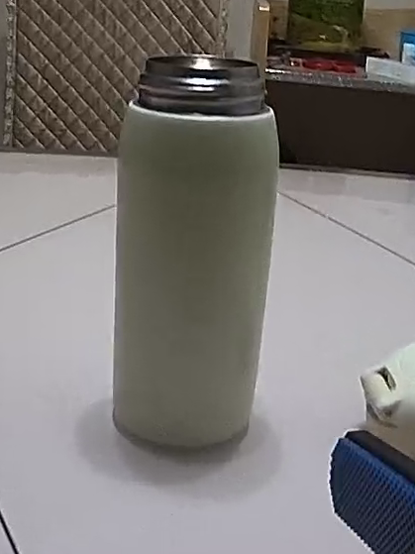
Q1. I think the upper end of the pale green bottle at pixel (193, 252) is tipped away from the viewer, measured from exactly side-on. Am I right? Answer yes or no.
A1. no

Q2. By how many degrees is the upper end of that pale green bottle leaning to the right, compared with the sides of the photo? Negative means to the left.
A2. 4

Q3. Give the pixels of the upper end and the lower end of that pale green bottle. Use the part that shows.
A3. (206, 54) and (175, 450)

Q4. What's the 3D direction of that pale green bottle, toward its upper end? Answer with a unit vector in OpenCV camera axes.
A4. x=0.08, y=-0.92, z=-0.38

